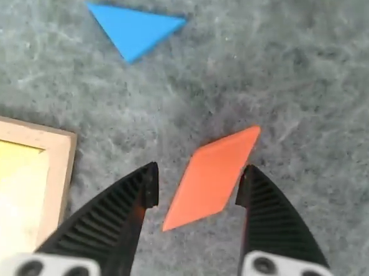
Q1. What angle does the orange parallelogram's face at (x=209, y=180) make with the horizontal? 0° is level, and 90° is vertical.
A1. 6°

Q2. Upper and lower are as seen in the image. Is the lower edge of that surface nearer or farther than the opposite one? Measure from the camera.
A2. farther

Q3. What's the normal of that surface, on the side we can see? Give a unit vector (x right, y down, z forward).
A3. x=0.04, y=0.31, z=-0.95

